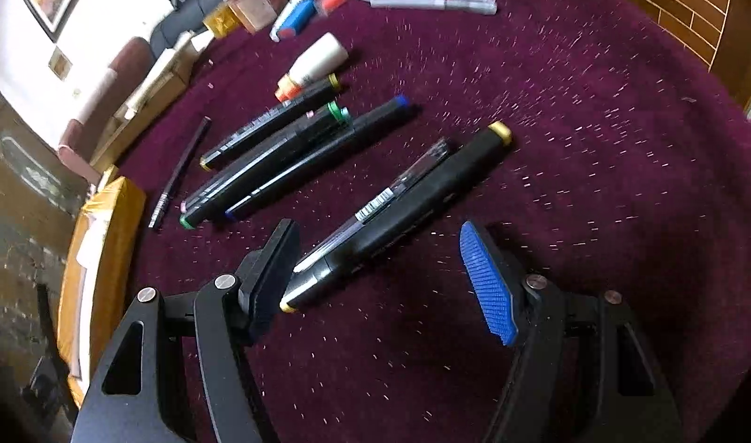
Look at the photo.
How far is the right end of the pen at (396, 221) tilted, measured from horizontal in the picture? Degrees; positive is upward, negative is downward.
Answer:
38
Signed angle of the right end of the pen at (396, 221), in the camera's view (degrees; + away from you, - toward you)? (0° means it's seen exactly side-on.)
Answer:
0
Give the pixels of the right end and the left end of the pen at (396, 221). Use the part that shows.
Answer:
(507, 127) and (277, 304)
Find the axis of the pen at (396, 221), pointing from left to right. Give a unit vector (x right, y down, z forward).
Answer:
(0.79, -0.61, -0.06)
